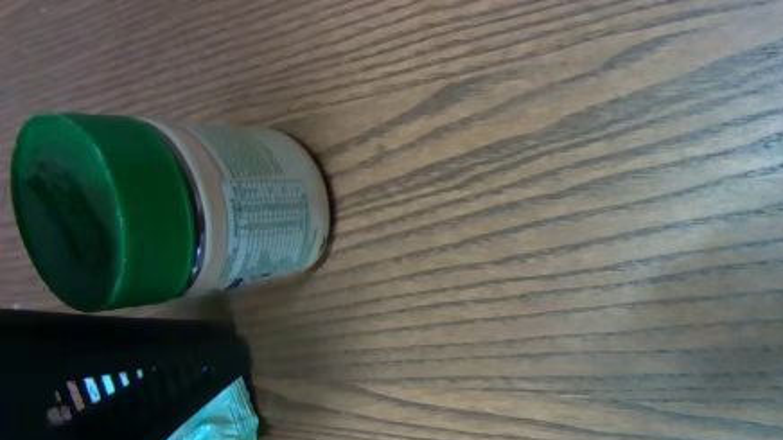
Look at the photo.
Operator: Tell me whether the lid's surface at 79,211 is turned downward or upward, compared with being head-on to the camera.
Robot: down
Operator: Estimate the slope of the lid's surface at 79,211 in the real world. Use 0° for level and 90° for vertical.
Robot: 6 degrees
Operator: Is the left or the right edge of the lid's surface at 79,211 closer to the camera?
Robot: right
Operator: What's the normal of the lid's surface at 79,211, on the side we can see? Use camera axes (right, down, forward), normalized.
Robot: (-0.59, 0.07, -0.80)
